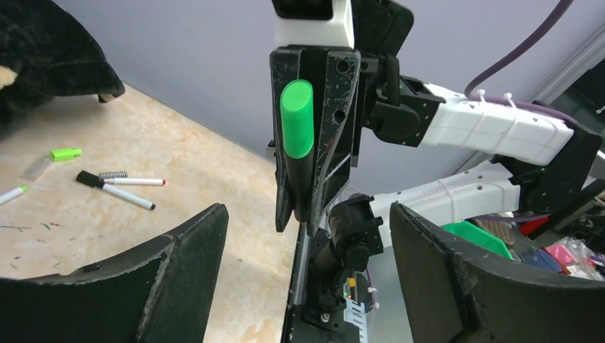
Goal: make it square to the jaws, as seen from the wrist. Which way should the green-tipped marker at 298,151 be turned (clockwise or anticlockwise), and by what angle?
turn it 1 deg clockwise
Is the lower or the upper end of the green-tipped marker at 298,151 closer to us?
upper
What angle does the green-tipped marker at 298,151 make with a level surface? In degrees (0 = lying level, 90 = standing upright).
57 deg
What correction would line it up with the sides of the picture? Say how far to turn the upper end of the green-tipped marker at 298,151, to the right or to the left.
turn it 3 deg right
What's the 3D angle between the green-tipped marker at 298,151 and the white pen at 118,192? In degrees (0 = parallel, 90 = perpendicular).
57 deg
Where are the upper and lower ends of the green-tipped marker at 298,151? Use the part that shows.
295,79 and 302,221
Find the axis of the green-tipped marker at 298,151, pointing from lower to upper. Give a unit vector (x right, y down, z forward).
x=-0.03, y=-0.71, z=-0.71
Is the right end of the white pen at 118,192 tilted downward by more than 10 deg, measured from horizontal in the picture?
yes
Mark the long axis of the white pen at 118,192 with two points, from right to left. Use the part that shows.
155,207 and 78,174
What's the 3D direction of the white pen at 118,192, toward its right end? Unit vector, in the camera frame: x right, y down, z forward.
x=0.85, y=0.45, z=0.28
